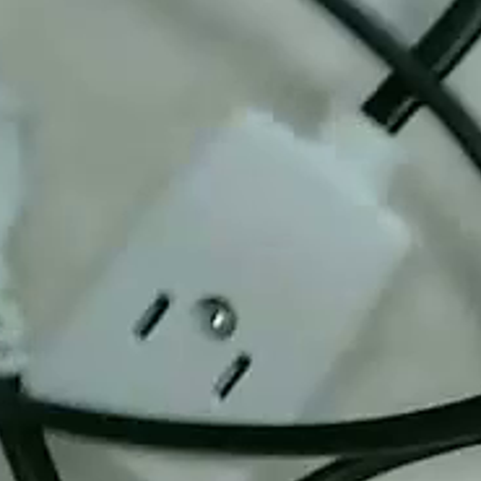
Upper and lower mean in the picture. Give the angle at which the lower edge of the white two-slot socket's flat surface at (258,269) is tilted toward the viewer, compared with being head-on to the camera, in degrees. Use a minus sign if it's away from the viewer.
6
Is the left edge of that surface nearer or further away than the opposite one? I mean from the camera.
Further away
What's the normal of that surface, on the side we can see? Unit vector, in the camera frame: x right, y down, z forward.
[-0.27, -0.12, -0.96]
